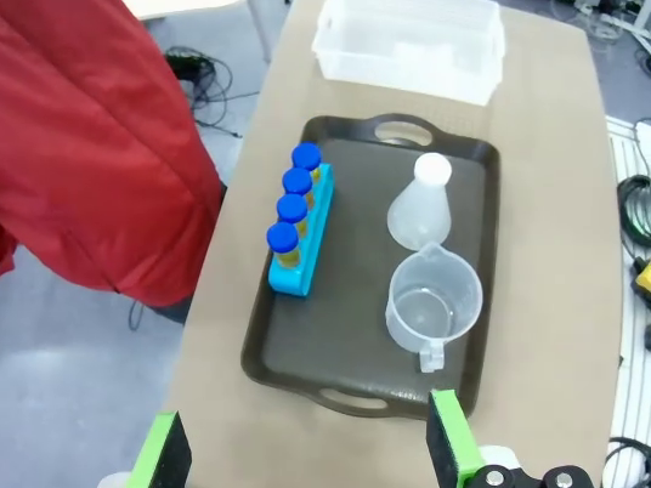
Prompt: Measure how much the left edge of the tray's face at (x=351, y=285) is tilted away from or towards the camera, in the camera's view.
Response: 1° away from the camera.

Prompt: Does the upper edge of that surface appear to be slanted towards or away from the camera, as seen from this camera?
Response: Away from the camera.

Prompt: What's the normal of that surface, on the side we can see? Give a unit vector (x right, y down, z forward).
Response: x=-0.08, y=-0.38, z=-0.92

